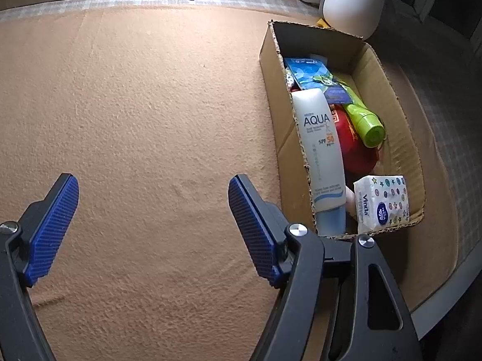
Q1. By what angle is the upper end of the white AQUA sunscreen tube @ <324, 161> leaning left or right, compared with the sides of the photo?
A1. 10° left

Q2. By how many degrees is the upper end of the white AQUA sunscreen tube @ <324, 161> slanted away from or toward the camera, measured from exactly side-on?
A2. 2° away from the camera

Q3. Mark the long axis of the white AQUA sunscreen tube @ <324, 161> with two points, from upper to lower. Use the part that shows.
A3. <306, 87> and <332, 237>

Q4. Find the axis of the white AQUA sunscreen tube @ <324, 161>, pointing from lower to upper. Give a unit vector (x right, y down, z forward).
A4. (-0.15, -0.99, 0.03)

